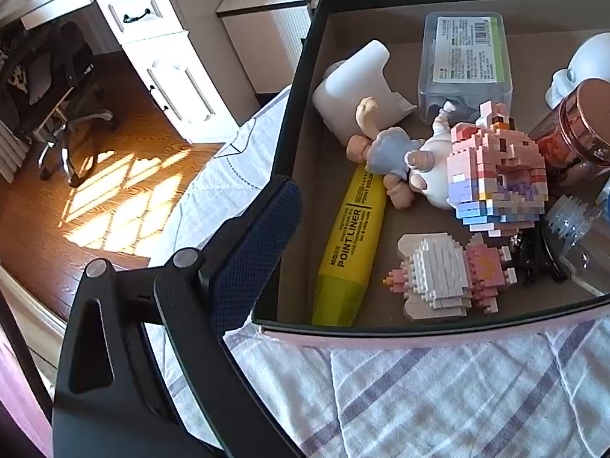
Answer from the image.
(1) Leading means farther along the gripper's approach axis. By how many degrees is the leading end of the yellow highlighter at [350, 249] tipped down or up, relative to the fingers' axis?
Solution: Up by 27°
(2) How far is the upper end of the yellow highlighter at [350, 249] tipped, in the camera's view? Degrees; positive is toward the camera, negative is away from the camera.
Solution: -18
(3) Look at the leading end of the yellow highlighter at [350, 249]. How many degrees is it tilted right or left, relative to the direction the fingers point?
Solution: Right by 7°
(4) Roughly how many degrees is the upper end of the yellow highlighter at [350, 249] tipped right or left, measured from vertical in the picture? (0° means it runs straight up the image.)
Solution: Right by 15°
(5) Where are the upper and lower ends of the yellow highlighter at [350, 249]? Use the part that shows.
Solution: [372, 168] and [330, 329]
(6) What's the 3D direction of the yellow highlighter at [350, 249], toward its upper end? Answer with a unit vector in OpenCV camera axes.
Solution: x=0.32, y=-0.89, z=0.31
